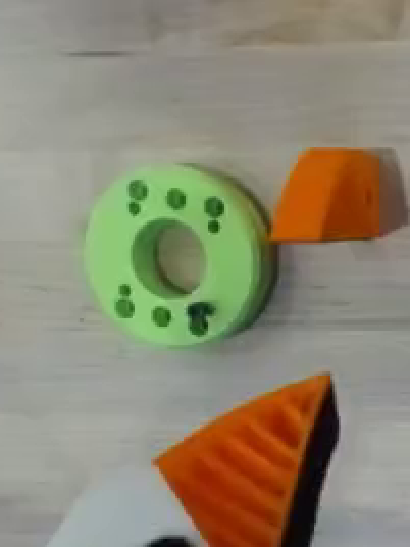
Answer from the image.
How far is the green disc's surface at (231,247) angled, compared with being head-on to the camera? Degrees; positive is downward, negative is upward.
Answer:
3
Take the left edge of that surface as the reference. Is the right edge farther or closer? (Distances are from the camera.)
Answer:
Closer
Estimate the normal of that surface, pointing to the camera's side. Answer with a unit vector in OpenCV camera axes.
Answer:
[-0.47, 0.08, -0.88]
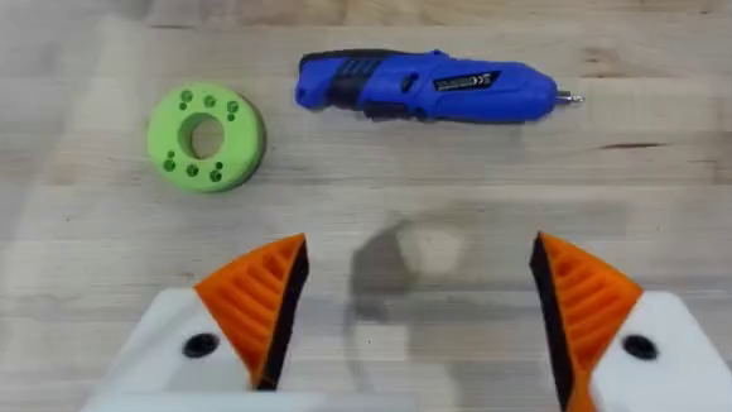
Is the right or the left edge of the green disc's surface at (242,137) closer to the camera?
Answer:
Right
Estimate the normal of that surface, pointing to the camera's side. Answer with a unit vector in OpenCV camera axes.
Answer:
[-0.11, -0.07, -0.99]
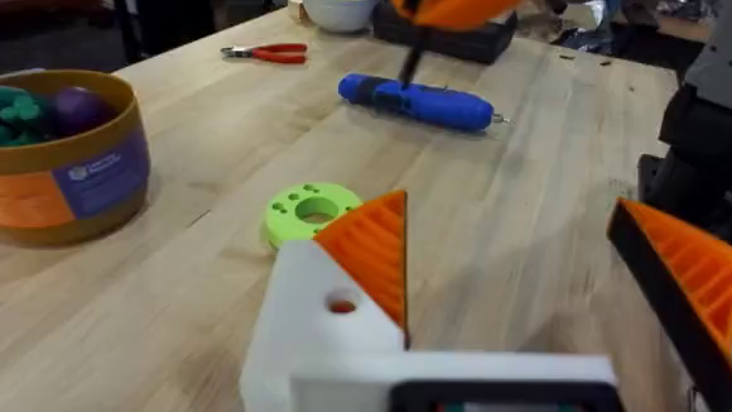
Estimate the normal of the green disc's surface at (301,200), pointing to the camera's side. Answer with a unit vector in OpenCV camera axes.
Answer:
[0.03, -0.78, -0.62]
